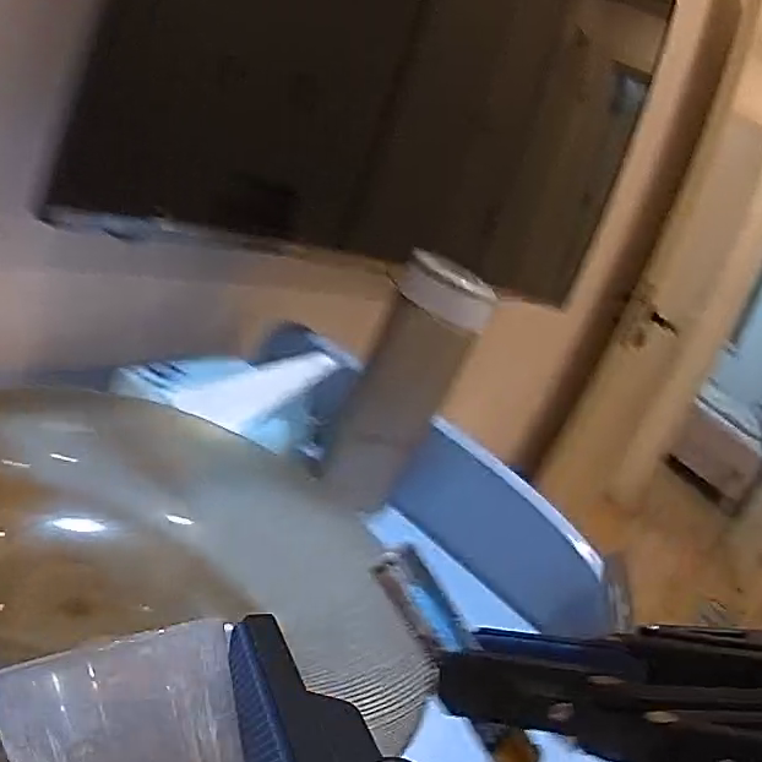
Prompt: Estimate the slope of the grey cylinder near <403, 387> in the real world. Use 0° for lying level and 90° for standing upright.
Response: 88 deg

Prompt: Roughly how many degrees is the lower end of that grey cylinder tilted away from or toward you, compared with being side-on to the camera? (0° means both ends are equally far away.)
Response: Away by 18 deg

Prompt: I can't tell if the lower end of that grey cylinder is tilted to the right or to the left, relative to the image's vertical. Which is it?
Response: Left

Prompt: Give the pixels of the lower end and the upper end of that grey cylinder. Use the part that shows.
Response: <344, 504> and <457, 267>

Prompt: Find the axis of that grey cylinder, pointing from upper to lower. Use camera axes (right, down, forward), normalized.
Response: (-0.41, 0.86, 0.31)

